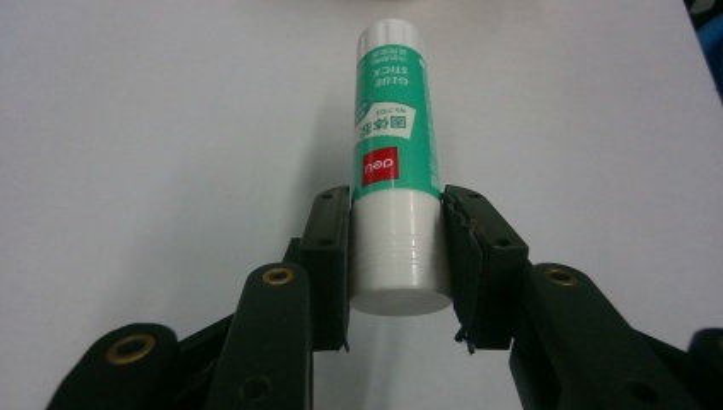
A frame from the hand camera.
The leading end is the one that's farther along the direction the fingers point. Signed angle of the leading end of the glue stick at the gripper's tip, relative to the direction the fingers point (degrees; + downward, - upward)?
-44
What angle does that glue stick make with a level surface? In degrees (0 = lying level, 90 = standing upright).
0 degrees
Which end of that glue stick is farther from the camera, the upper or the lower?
Upper
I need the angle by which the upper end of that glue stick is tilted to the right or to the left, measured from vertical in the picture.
1 degree left
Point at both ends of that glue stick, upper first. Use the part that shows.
(389, 19) and (397, 315)
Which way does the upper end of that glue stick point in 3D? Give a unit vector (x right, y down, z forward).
x=0.02, y=-0.88, z=0.48
